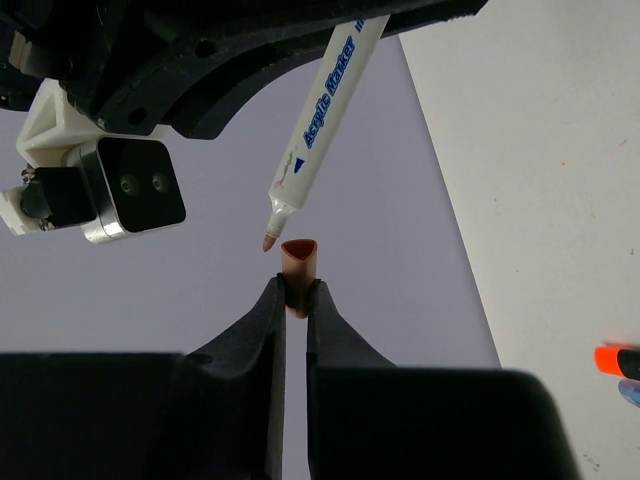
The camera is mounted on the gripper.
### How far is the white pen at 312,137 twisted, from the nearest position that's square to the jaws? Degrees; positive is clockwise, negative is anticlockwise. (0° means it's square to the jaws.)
25

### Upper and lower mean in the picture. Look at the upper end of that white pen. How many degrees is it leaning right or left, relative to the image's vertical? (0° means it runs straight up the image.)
22° right

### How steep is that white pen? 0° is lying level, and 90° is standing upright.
34°

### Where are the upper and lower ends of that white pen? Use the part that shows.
365,5 and 266,251

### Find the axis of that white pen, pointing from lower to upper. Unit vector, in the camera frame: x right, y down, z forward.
[0.39, -0.86, -0.34]

